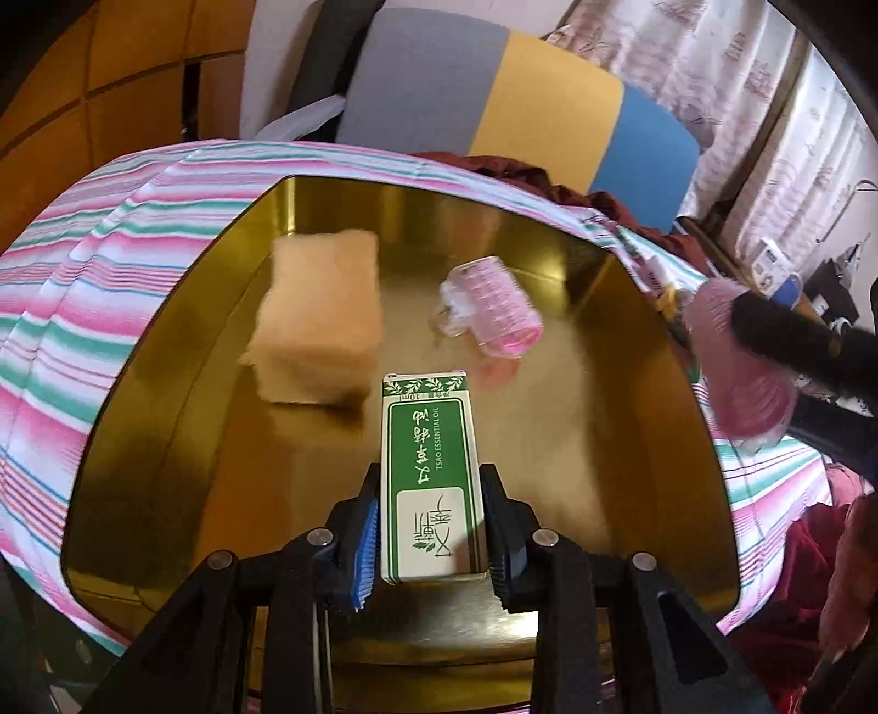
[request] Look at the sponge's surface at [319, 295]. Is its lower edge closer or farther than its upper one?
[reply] closer
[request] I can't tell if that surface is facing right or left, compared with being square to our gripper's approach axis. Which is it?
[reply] right
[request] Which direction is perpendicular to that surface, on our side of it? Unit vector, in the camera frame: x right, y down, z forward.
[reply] x=0.21, y=-0.52, z=-0.83
